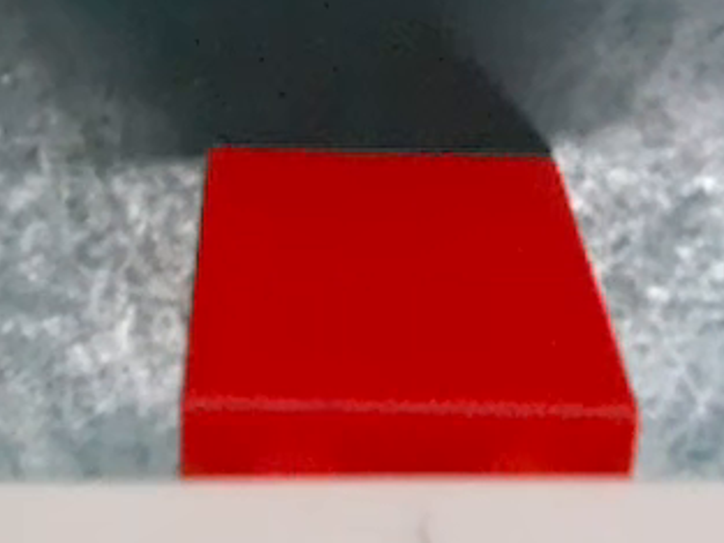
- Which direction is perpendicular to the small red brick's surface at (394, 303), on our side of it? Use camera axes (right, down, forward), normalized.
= [0.03, -0.87, -0.48]
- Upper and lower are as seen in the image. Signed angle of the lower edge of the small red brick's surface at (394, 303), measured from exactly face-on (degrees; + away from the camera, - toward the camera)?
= -60
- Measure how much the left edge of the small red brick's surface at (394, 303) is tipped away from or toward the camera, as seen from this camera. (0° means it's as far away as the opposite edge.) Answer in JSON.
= {"direction": "toward", "degrees": 5}
